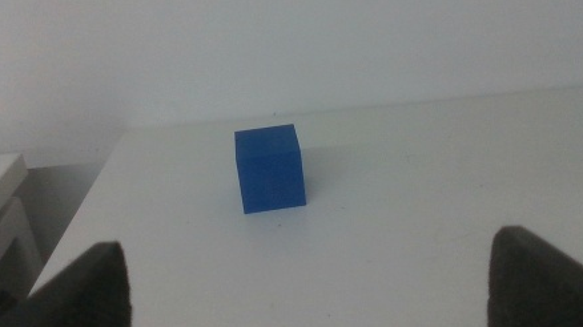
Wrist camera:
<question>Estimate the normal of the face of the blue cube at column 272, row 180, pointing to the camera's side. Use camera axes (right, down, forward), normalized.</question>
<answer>[0.11, 0.56, -0.82]</answer>
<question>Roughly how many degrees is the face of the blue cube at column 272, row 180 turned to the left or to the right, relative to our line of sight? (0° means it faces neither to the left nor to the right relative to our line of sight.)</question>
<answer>to the right by 6 deg</answer>
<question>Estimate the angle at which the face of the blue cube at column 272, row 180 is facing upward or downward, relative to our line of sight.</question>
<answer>downward by 36 deg</answer>
